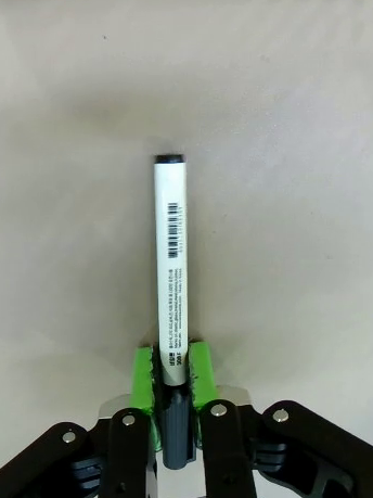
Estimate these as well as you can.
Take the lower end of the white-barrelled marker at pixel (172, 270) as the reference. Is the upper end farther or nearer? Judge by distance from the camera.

nearer

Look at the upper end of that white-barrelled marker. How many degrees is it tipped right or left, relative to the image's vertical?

1 degree left

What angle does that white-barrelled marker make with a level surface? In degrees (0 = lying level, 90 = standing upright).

7 degrees

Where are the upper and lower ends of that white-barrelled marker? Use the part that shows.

(168, 155) and (174, 385)

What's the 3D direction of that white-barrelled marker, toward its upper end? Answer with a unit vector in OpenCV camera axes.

[-0.02, -0.98, -0.18]

